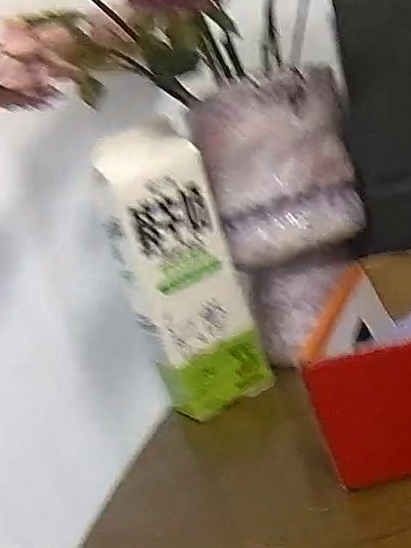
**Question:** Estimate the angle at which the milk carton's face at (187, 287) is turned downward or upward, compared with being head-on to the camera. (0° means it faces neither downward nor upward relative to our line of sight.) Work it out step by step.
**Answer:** Normal (right, down, forward): x=0.31, y=-0.03, z=-0.95
Result: 1 degree up

